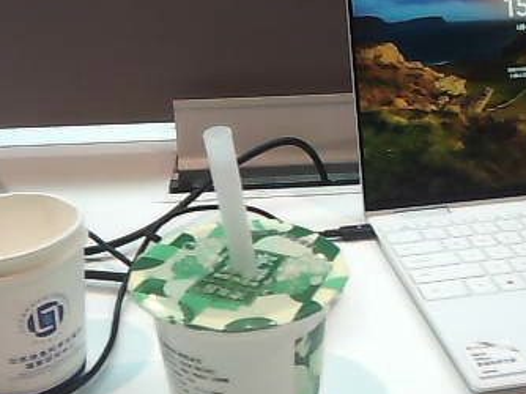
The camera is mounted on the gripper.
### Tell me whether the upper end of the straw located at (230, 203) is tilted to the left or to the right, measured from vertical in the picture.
to the left

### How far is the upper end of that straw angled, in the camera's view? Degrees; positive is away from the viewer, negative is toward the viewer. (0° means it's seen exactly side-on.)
-33

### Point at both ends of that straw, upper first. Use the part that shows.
(216, 126) and (245, 279)

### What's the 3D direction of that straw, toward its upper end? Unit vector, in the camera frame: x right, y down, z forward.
[-0.14, -0.83, -0.53]

